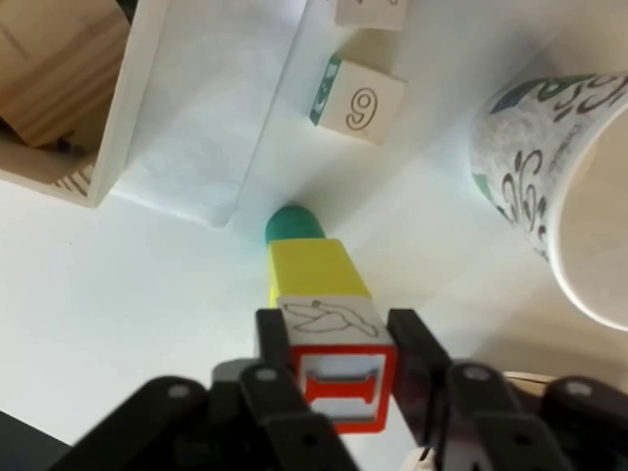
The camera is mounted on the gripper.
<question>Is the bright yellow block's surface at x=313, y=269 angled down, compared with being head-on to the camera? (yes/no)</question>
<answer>no</answer>
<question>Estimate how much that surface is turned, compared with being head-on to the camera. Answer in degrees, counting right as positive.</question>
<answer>1</answer>
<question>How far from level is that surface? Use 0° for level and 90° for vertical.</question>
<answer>90 deg</answer>
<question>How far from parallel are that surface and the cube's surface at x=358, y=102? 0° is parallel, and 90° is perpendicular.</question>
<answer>89 deg</answer>
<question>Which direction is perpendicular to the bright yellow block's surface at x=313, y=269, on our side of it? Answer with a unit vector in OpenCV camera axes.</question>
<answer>(0.00, -0.94, -0.33)</answer>
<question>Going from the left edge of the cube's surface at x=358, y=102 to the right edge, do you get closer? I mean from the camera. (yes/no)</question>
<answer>no</answer>
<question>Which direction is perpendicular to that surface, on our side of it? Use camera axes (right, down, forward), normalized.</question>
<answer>(0.17, 0.32, -0.93)</answer>
